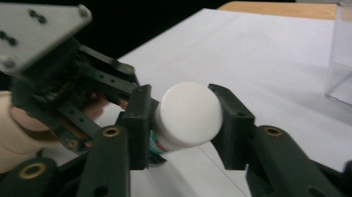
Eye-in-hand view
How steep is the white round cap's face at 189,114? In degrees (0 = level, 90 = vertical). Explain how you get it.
Normal (right, down, forward): (0.15, -0.34, -0.93)
Up: (-0.32, -0.72, -0.62)
Result: 40 deg
